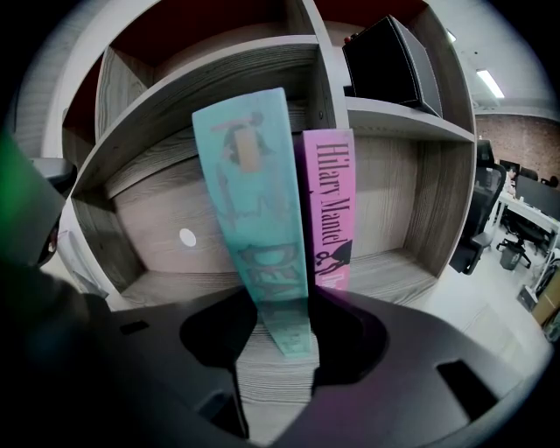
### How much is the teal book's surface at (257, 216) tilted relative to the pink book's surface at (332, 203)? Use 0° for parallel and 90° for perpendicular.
5°

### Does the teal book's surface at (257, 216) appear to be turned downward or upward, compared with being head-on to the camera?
down

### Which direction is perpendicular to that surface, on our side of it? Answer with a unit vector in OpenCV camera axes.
x=-0.05, y=0.37, z=-0.93

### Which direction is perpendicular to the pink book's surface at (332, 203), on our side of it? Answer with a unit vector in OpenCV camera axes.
x=0.01, y=0.41, z=-0.91

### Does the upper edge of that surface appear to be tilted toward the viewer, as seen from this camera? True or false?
true

